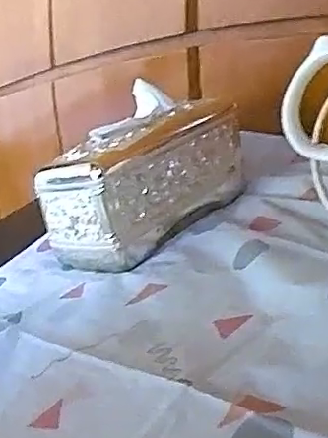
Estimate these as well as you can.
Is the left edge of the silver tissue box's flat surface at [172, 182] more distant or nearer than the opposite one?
nearer

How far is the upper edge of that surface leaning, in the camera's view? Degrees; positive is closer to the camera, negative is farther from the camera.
3

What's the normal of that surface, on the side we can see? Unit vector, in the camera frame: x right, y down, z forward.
(0.64, 0.07, -0.77)

